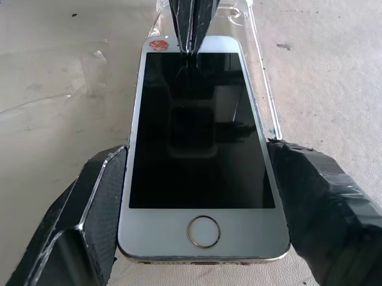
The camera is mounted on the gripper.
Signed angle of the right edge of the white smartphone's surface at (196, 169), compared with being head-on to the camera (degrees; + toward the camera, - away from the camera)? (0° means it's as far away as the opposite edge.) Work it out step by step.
Normal (right, down, forward): [0.02, -0.58, -0.82]
Result: -2
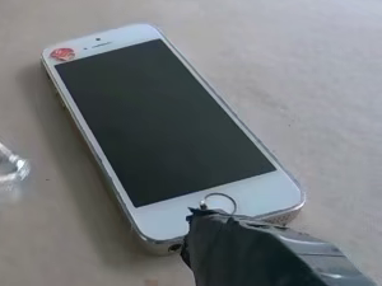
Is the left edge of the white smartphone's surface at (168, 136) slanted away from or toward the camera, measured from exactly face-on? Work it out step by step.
Normal (right, down, forward): [0.13, -0.71, -0.69]
Result: Toward.
